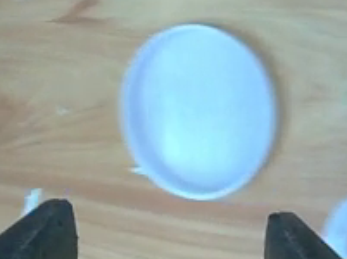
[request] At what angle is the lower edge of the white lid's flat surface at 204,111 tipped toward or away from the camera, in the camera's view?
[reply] away by 7 degrees
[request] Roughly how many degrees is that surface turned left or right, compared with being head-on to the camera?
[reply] left by 31 degrees
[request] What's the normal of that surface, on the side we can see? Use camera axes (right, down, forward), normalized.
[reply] (-0.54, 0.13, -0.83)
